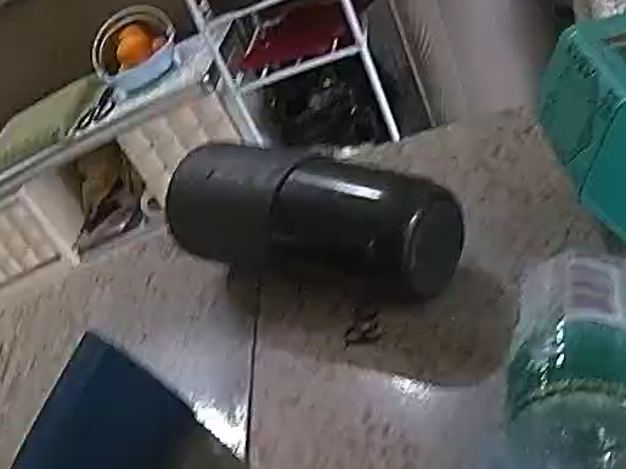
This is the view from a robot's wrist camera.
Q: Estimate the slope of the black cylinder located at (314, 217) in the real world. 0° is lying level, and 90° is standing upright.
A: 8°
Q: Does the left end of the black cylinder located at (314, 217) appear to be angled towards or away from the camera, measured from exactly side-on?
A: Away
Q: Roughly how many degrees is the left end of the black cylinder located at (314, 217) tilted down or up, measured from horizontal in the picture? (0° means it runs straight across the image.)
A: Up by 14°
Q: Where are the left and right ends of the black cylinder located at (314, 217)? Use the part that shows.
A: (168, 184) and (460, 255)
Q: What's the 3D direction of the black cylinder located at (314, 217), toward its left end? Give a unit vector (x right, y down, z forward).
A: (-0.79, -0.22, 0.57)
